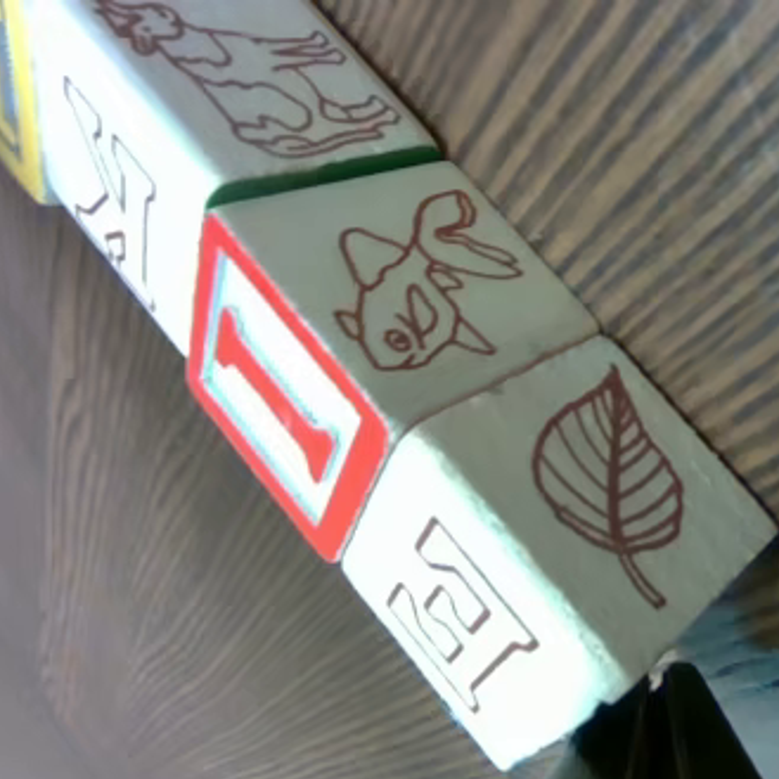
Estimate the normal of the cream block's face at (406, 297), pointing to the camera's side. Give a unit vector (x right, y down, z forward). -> [0.13, -0.53, -0.84]
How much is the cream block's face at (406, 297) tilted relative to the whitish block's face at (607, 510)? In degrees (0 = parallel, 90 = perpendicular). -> 2 degrees
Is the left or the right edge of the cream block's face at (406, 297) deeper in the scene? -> right
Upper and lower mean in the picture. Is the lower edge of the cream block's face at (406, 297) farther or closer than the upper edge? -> closer
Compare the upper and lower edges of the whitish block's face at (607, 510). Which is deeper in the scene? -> upper
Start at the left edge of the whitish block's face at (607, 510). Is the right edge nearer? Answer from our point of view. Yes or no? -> no
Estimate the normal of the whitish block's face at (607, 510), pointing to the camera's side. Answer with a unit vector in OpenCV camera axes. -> [0.16, -0.53, -0.83]
